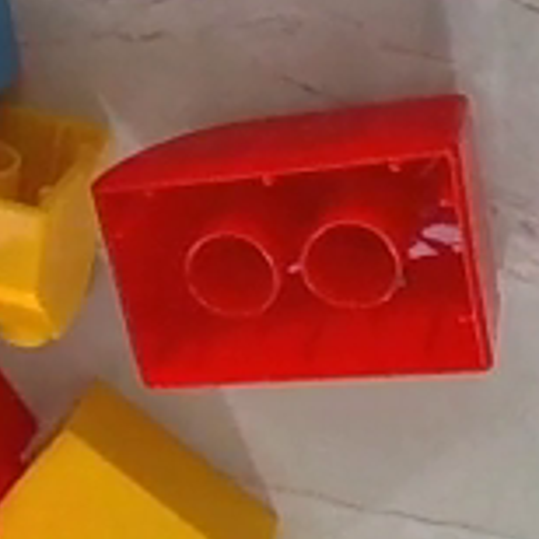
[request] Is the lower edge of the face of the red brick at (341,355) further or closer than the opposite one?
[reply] Further.
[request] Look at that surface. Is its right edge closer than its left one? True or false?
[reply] True.
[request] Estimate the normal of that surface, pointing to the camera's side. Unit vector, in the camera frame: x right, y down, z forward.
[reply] (-0.20, 0.32, -0.92)
